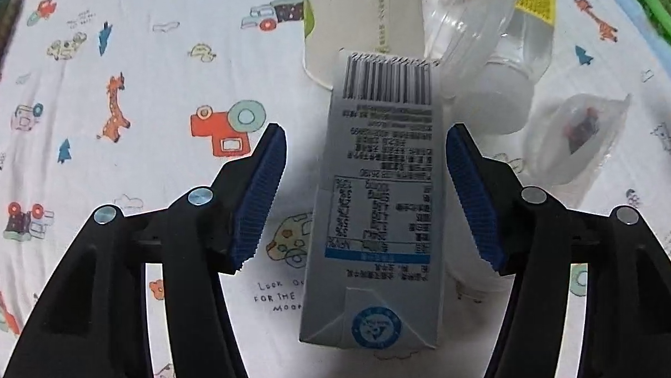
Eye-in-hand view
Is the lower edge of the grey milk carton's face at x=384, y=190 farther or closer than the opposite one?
closer
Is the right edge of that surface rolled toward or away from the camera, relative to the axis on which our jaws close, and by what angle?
1° away
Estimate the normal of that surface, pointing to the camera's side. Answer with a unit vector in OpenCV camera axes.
x=-0.04, y=-0.19, z=-0.98
